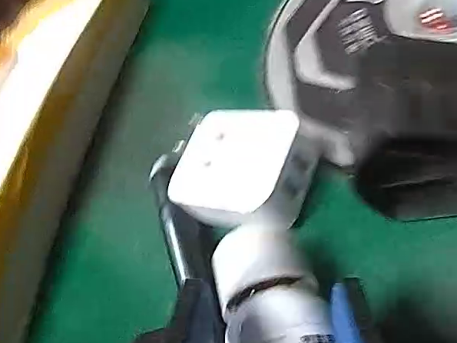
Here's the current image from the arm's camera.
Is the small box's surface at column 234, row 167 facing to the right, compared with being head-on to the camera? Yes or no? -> no
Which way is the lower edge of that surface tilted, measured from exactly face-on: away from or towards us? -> towards
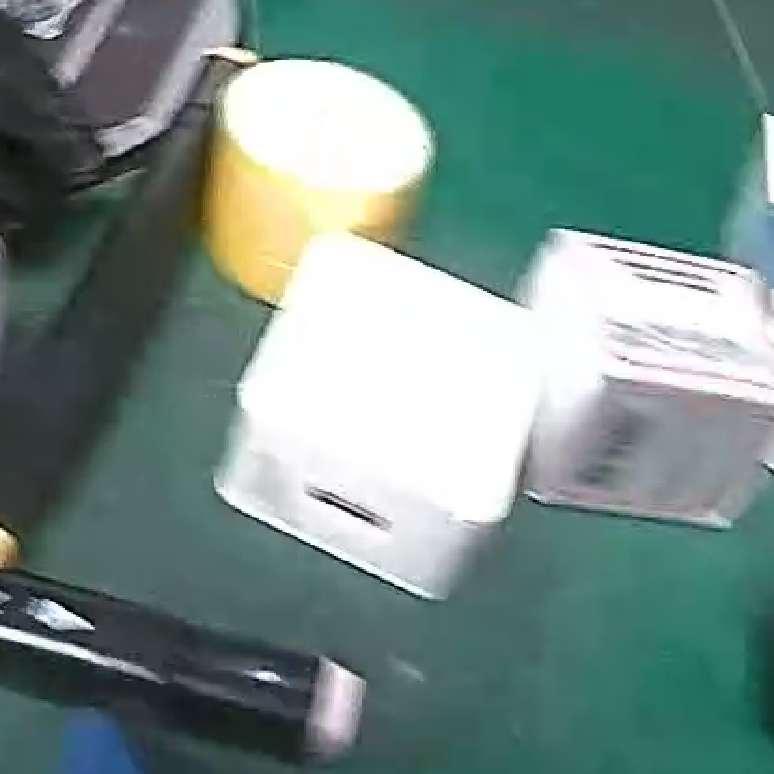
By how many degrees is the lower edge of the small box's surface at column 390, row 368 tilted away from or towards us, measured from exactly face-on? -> 40 degrees towards
